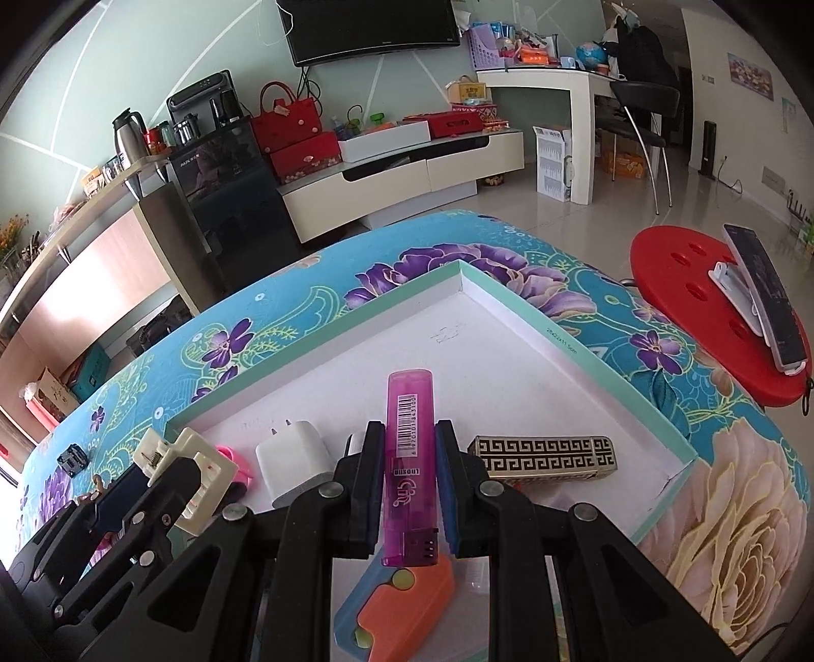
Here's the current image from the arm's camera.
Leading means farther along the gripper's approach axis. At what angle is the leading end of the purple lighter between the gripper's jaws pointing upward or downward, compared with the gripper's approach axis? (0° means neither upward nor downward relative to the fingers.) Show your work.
Ends: upper x=407, y=369; lower x=412, y=567
Axis, lower to upper (right, down, forward): [-0.02, -0.75, 0.66]
Fingers: [-0.01, -0.20, 0.98]
Result: upward by 37°
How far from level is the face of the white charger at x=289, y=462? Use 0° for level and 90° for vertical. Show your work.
Normal (right, down, forward): [-0.22, -0.71, -0.67]
Up: [-0.20, -0.72, -0.67]
Result: 1°
